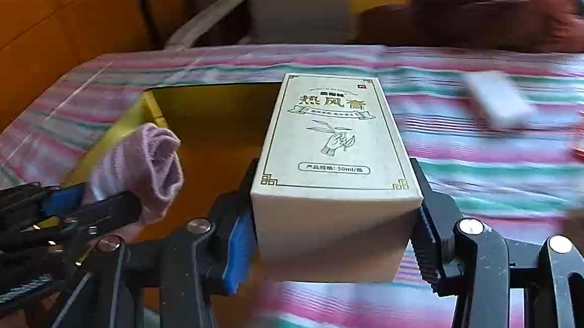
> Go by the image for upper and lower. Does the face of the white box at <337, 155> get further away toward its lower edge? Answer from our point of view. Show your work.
Normal (right, down, forward): (-0.01, -0.77, -0.63)
Result: No
